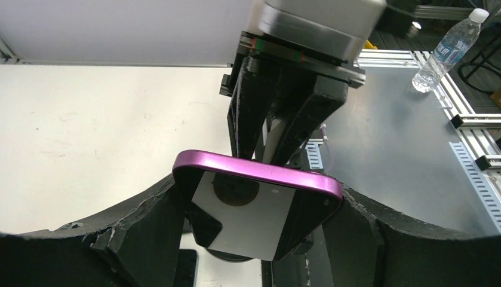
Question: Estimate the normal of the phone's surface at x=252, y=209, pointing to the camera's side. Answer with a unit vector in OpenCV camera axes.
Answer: [-0.15, 0.72, -0.67]

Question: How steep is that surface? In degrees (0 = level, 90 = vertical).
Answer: 82 degrees.

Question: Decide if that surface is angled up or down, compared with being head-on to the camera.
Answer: Down.

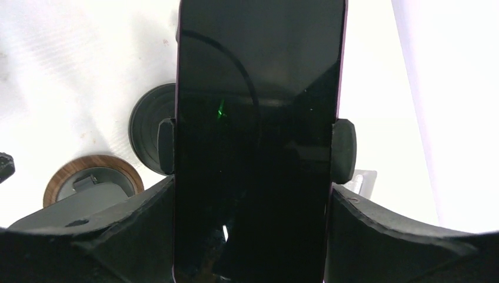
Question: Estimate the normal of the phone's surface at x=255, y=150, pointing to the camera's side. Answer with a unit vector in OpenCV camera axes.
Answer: [-0.11, 0.08, -0.99]

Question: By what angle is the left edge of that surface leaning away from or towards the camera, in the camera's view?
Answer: 5 degrees away from the camera.

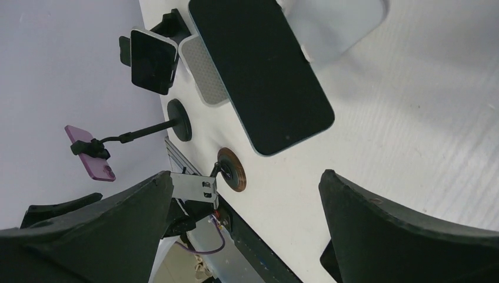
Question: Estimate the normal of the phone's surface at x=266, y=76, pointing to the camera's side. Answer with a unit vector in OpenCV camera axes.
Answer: [0.11, -0.08, -0.99]

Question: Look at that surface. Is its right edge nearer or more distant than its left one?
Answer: More distant.

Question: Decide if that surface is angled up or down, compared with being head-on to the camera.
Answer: Up.

